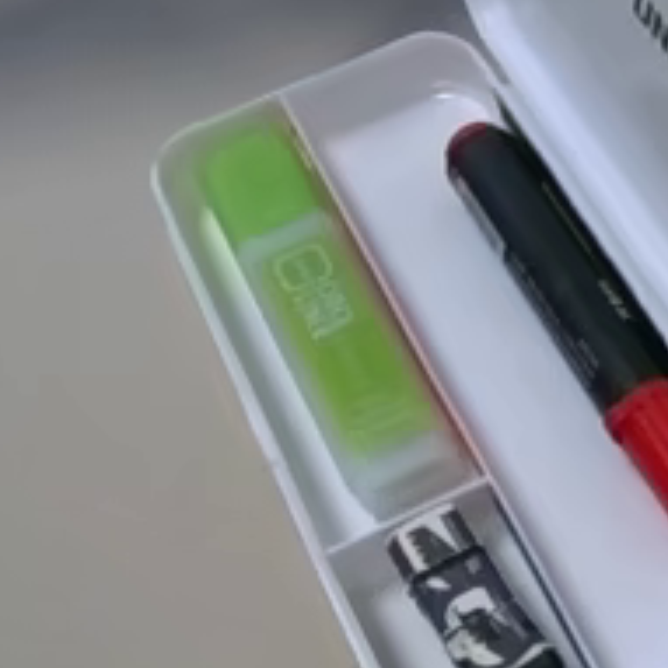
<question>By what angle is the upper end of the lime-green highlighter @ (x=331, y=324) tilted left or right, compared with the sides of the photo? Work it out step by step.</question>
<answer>Ends: upper (x=233, y=130); lower (x=422, y=503)
Result: Left by 27 degrees</answer>
